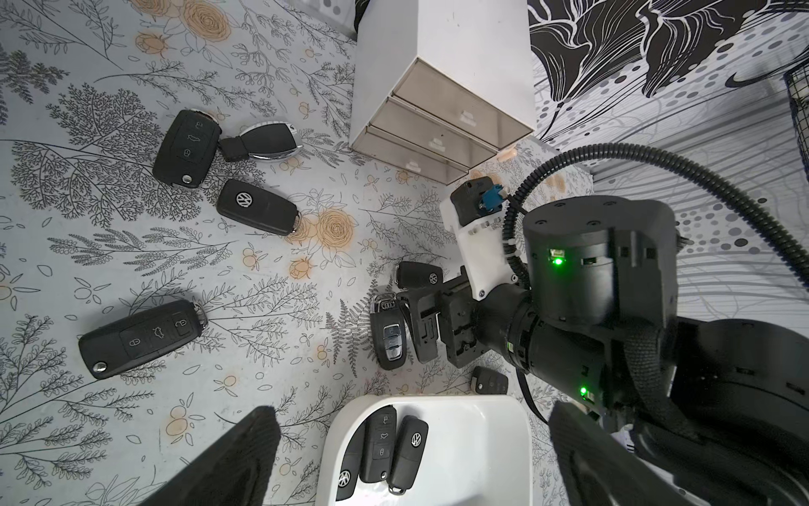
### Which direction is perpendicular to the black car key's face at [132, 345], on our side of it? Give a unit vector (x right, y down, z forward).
(0.56, -0.11, -0.82)

